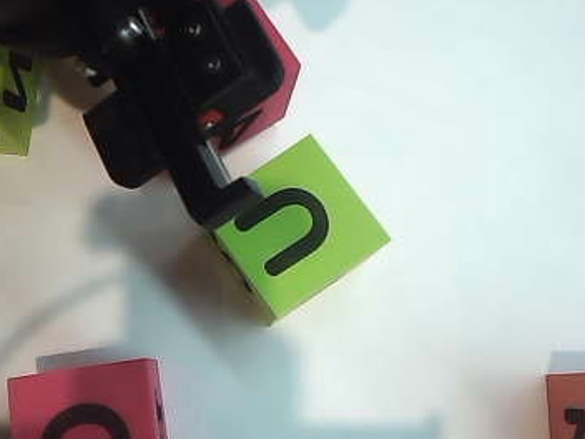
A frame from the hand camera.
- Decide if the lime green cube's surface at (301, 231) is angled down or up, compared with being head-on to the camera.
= Up.
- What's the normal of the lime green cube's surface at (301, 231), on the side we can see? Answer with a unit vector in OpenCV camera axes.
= [0.10, -0.21, -0.97]
